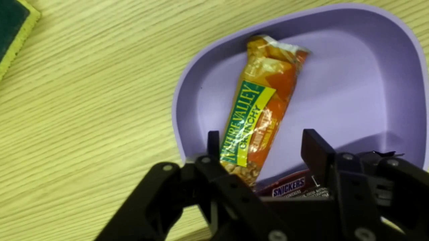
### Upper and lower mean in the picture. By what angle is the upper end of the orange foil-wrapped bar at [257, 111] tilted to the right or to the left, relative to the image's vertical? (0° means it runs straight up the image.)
Right by 16 degrees.

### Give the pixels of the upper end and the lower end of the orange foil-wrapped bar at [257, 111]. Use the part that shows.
[278, 38] and [236, 181]

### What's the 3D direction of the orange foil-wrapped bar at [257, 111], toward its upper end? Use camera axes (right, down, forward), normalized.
(0.25, -0.95, -0.15)

